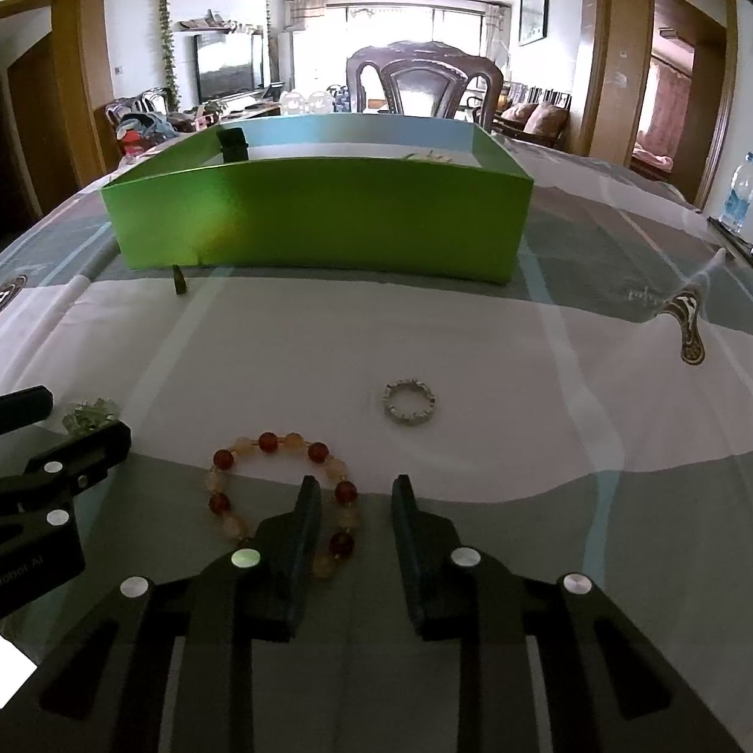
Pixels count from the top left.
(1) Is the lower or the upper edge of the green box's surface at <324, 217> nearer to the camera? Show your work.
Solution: Normal (right, down, forward): [-0.09, 0.74, -0.67]
Result: Upper.
